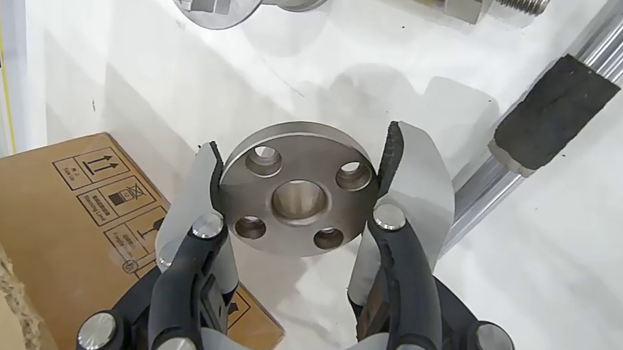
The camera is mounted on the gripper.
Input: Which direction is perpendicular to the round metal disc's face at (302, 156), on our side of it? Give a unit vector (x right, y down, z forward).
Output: x=-0.01, y=0.46, z=-0.89
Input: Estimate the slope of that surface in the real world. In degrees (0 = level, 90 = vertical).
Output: 33°
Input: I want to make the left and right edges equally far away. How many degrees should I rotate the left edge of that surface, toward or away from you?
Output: turn it 2° toward me
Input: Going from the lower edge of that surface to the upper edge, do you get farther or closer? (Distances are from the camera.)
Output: closer
